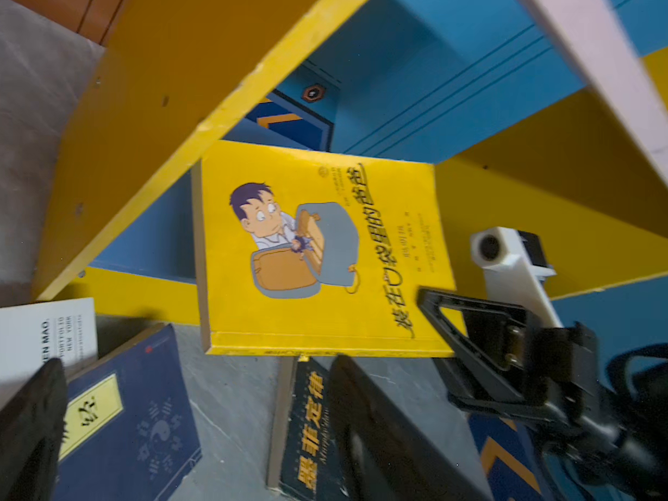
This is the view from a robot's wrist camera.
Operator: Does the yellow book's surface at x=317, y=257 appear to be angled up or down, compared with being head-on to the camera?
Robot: up
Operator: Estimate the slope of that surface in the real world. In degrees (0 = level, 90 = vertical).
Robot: 20°
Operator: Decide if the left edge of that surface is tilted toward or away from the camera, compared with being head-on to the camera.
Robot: toward
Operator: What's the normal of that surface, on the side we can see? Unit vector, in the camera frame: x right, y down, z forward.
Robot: (0.53, -0.32, -0.78)
